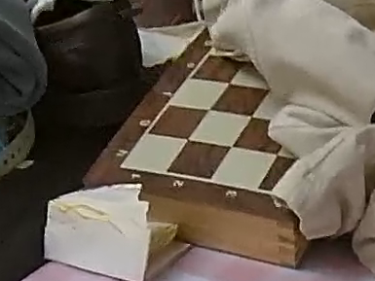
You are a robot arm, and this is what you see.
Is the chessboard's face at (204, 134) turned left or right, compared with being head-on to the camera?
left

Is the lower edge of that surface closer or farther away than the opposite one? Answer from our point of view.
closer

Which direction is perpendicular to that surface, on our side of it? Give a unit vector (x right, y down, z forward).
(-0.17, -0.74, -0.65)

